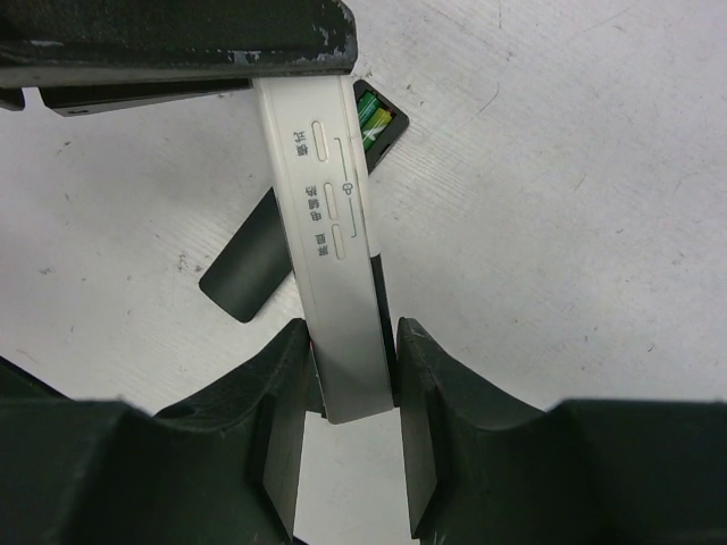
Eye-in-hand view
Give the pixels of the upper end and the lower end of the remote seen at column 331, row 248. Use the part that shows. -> column 292, row 73 and column 368, row 416
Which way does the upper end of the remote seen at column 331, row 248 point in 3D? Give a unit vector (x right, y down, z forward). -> [-0.19, -0.93, -0.32]
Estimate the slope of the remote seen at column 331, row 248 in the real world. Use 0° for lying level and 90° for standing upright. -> 12 deg
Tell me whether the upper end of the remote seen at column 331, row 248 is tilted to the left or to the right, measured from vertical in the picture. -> to the left
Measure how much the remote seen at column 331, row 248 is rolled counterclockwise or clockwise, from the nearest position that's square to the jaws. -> counterclockwise by 13 deg
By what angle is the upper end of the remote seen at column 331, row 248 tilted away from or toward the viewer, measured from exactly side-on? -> toward the viewer by 17 deg
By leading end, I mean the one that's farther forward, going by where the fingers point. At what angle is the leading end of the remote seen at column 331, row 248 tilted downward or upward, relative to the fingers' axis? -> upward by 59 deg
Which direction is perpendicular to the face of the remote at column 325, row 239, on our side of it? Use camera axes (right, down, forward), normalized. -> [0.23, 0.28, -0.93]
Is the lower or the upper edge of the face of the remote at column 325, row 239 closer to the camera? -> the upper edge
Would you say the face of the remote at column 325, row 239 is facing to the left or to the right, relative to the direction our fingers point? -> to the right
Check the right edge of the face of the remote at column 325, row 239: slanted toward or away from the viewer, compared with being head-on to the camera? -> away from the viewer
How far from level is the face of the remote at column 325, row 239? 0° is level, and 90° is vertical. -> 19 deg
